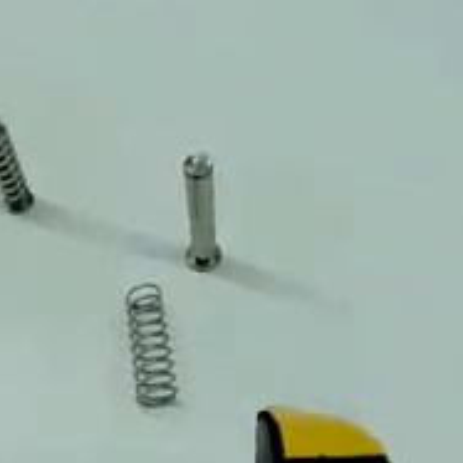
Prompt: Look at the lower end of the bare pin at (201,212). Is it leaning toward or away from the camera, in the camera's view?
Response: away

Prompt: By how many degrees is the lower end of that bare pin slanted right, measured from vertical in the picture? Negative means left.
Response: 4

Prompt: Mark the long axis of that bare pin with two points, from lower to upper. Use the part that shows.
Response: (204,271) and (196,154)

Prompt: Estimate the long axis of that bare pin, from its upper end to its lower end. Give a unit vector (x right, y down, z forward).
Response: x=0.00, y=0.66, z=0.75

